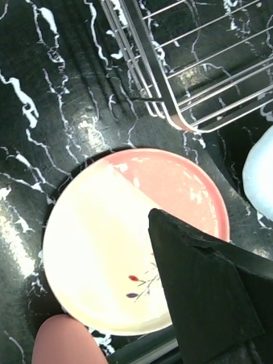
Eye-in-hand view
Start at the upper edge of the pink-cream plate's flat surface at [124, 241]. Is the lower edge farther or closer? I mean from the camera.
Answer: Farther.
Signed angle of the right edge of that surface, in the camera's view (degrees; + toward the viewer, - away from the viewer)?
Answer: -22
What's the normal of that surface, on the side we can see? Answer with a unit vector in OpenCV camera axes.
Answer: (0.39, 0.17, -0.90)
